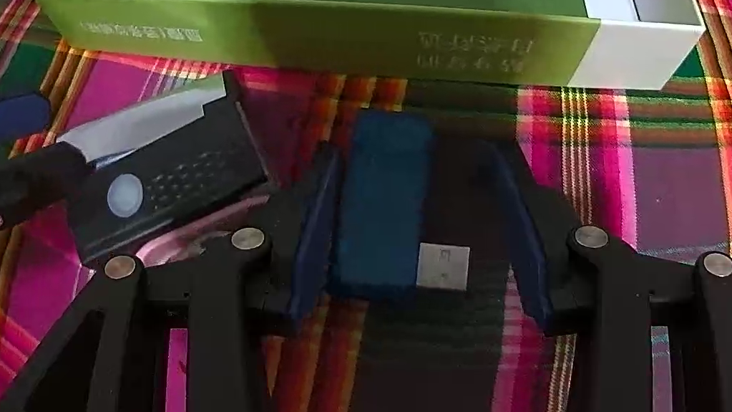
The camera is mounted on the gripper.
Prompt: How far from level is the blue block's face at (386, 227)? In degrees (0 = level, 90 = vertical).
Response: 4°

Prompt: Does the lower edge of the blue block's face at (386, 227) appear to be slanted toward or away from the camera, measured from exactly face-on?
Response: toward

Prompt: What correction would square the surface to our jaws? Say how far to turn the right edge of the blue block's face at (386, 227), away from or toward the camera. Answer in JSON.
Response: {"turn": "toward", "degrees": 4}

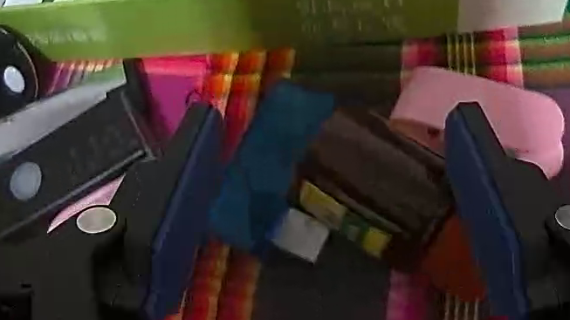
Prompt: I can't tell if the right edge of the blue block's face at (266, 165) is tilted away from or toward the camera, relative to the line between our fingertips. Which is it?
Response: toward

